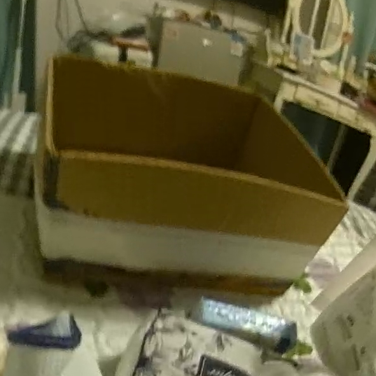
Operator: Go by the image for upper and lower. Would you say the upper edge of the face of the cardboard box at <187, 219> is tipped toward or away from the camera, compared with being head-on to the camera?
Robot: toward the camera
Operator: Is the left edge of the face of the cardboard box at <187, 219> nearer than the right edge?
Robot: yes
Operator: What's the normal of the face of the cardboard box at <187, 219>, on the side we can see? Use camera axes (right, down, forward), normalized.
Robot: x=0.27, y=0.58, z=-0.77
